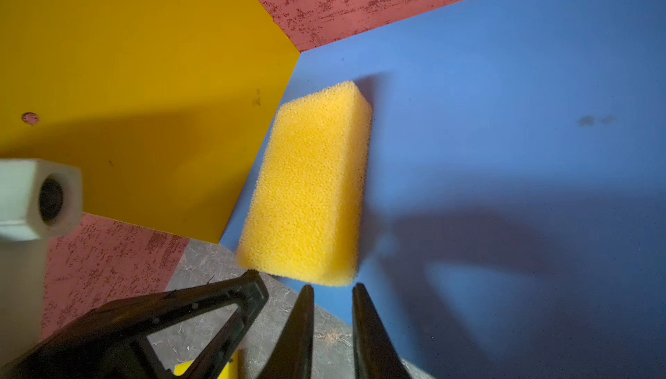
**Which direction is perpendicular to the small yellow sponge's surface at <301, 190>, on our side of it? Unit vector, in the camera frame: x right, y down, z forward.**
x=-0.53, y=-0.33, z=-0.78

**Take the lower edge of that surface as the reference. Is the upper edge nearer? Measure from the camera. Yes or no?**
no

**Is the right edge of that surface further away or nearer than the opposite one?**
nearer

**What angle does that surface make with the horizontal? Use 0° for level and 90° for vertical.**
2°

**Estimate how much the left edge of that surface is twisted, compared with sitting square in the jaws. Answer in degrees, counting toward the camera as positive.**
-34

